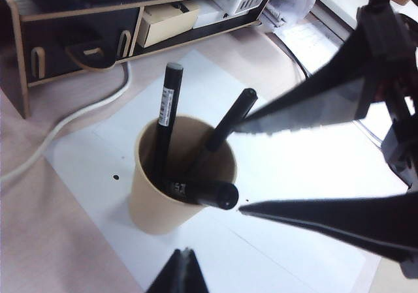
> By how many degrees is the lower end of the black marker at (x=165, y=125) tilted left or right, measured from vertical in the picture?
left by 9 degrees
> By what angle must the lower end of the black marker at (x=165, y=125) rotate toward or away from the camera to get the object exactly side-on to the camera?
turn it toward the camera by 29 degrees
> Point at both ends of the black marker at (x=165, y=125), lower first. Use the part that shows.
(x=155, y=187) and (x=175, y=63)
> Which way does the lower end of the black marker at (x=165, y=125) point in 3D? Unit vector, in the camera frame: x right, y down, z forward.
(-0.22, 0.84, 0.49)
